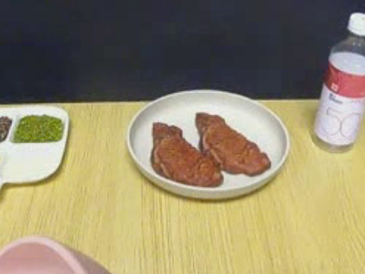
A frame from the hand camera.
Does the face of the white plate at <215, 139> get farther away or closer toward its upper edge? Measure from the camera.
farther away
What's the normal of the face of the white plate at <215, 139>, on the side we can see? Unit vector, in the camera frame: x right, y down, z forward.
(-0.01, -0.77, -0.64)
